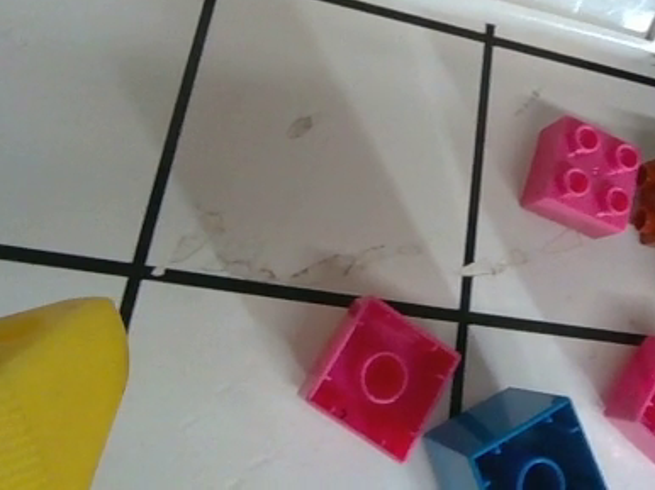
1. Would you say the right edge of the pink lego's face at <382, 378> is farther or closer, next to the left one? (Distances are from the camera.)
farther
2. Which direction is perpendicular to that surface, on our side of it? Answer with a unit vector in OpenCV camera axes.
(0.11, -0.15, -0.98)
